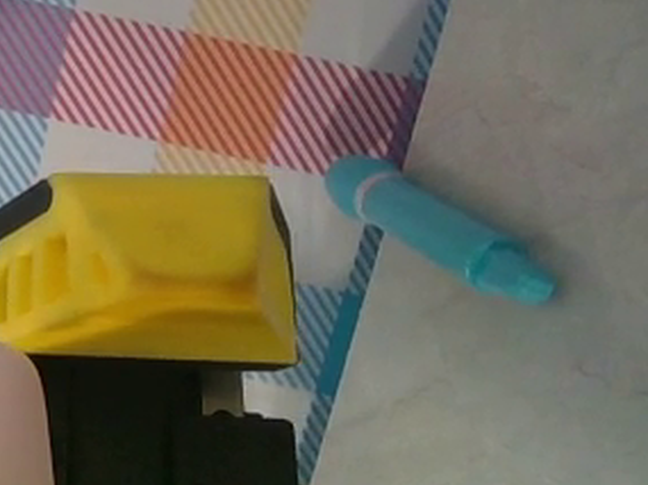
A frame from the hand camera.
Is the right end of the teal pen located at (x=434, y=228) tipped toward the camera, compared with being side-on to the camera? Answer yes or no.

Yes

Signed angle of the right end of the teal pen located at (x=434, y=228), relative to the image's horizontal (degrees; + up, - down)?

-32

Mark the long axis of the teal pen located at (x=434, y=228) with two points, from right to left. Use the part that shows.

(x=548, y=300) and (x=332, y=163)

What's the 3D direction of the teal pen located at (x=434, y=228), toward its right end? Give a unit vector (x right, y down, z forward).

[0.37, 0.35, -0.86]

